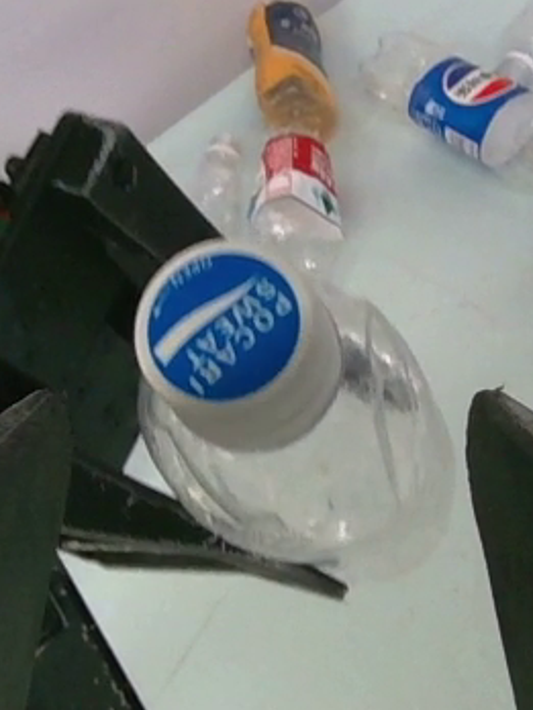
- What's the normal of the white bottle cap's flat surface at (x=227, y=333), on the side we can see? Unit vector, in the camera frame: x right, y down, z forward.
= (-0.20, -0.28, -0.94)
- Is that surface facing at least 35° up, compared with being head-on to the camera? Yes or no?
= no
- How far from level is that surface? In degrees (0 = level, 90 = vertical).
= 21°
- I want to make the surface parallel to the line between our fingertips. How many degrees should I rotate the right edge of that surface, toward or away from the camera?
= turn it 11° away from the camera
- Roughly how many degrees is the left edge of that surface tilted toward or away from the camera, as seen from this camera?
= 15° away from the camera
